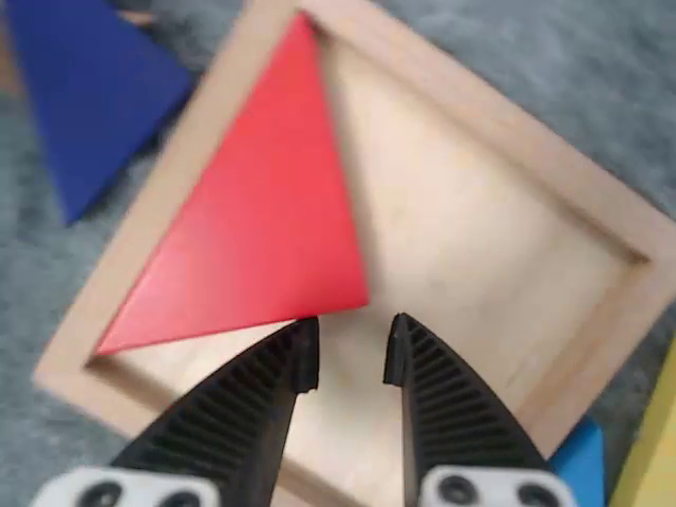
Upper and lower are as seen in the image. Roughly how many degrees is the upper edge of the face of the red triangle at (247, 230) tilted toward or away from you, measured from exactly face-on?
toward by 5 deg
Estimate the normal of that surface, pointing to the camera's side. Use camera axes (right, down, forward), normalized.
(-0.03, 0.13, -0.99)
